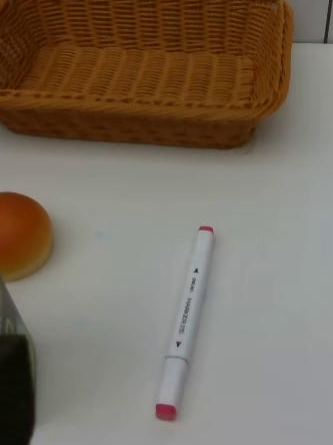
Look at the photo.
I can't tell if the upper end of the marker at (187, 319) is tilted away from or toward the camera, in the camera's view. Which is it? away
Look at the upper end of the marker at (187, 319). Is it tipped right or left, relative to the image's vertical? right
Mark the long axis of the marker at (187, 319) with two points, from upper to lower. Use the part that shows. (209, 226) and (163, 420)
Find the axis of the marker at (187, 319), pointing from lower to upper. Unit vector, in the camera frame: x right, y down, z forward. x=0.22, y=-0.72, z=0.66
